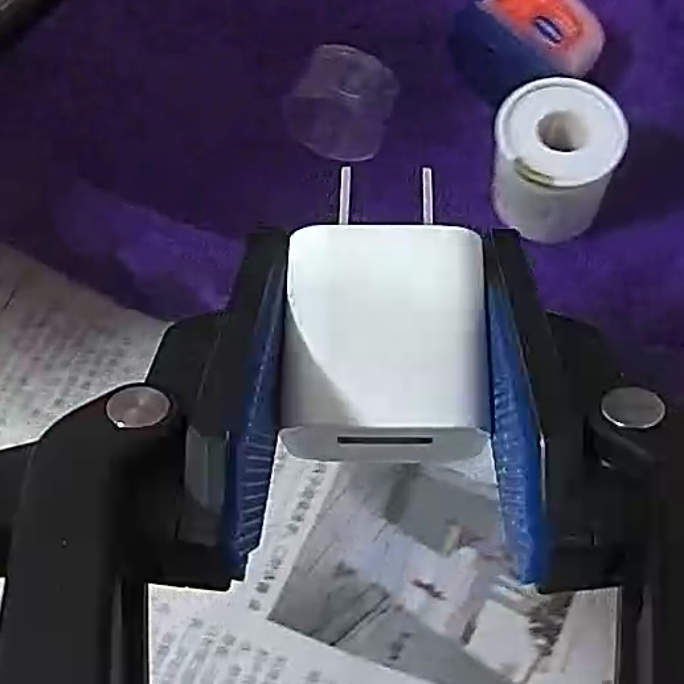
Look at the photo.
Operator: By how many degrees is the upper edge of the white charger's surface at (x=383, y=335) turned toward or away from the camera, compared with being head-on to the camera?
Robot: away from the camera by 12 degrees
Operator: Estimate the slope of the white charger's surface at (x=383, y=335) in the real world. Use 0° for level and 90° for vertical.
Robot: 8 degrees
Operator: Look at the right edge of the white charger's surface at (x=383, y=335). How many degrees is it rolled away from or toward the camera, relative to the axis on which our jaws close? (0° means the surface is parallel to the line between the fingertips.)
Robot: toward the camera by 2 degrees
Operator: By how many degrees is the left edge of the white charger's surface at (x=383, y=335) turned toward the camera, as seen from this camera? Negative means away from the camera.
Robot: -2
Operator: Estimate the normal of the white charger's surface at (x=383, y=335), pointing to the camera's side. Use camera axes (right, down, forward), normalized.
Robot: x=-0.08, y=-0.19, z=-0.98
